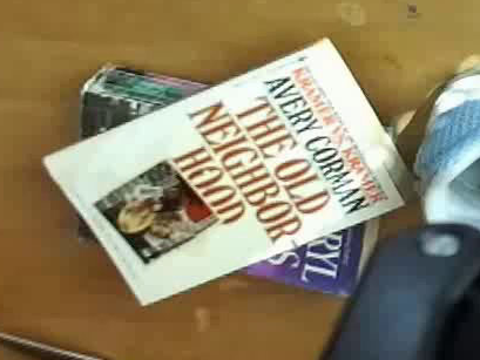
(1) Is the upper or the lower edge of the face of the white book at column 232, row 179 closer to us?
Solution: The upper edge
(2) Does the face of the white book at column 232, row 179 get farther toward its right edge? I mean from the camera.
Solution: No
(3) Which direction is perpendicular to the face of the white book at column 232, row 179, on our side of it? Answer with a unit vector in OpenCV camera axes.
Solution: [-0.44, 0.43, -0.79]
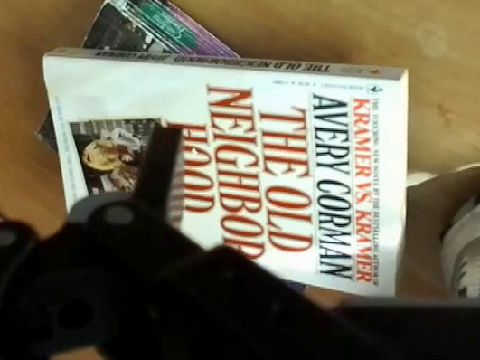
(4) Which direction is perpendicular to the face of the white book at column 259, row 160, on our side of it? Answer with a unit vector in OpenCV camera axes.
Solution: [-0.38, 0.48, -0.79]
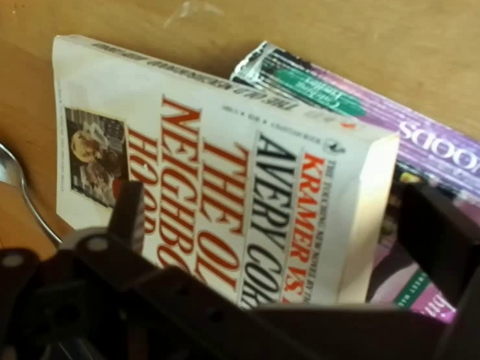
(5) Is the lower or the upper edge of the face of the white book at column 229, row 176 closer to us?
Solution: The upper edge
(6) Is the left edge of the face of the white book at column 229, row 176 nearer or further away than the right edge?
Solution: Further away
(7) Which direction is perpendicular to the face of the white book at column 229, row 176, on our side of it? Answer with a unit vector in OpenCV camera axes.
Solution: [-0.57, 0.32, -0.76]
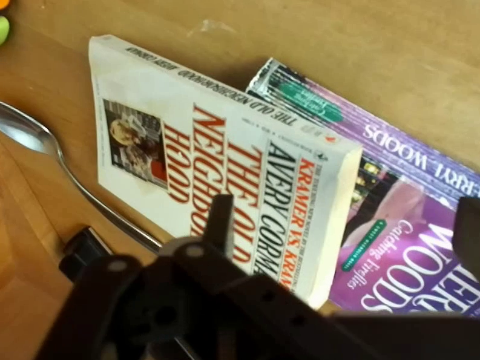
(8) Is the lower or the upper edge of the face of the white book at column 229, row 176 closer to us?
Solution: The upper edge
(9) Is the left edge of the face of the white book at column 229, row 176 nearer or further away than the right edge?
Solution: Further away
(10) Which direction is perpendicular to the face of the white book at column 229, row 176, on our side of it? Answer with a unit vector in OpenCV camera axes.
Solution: [-0.59, 0.44, -0.67]
